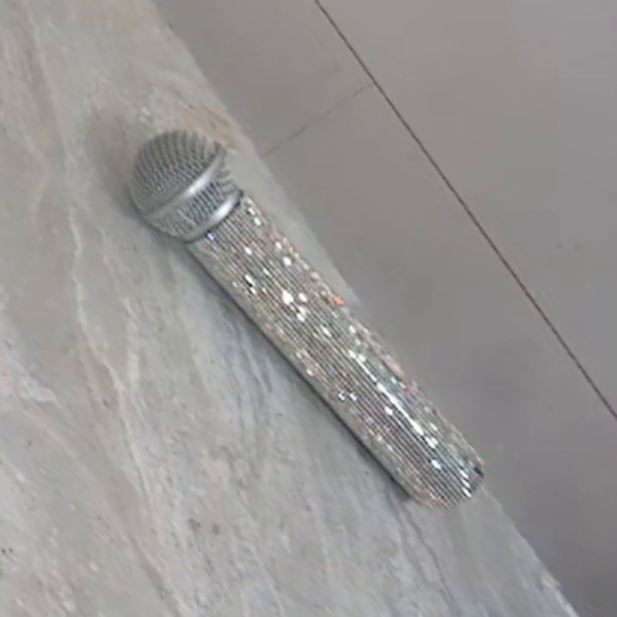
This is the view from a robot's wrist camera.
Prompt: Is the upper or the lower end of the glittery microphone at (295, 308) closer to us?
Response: the upper end

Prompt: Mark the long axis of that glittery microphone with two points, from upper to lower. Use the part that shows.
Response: (148, 141) and (463, 500)

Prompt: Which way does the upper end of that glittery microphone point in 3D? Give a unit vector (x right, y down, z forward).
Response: x=-0.58, y=-0.69, z=-0.44

